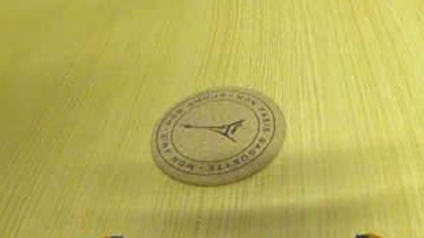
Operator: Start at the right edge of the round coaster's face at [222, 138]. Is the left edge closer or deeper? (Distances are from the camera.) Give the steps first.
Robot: Normal (right, down, forward): x=-0.22, y=-0.68, z=-0.70
Result: Deeper
